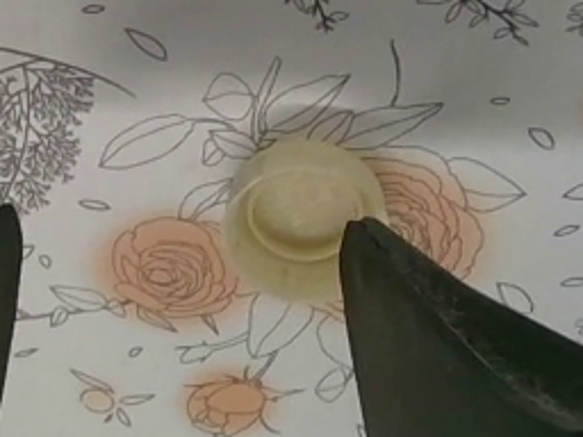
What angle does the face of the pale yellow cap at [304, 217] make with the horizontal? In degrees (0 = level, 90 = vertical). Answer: 3 deg.
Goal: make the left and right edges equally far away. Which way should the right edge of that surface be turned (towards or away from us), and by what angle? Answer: Turn it towards us by 3 deg.
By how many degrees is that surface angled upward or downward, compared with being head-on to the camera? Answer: Down by 35 deg.
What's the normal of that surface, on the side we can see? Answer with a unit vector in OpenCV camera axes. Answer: [0.03, 0.57, -0.82]
